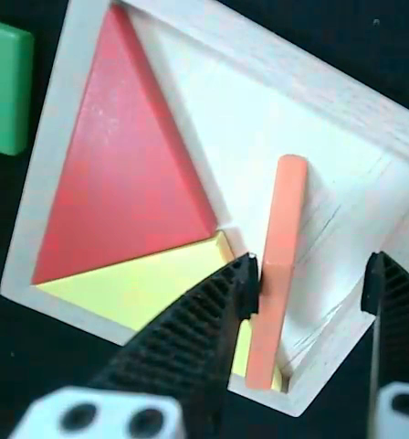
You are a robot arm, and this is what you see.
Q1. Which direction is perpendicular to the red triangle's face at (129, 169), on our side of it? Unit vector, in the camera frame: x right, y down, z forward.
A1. (-0.16, 0.43, -0.89)

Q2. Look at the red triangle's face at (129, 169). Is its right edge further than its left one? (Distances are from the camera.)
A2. No.

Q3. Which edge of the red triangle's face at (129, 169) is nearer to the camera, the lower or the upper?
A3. Upper.

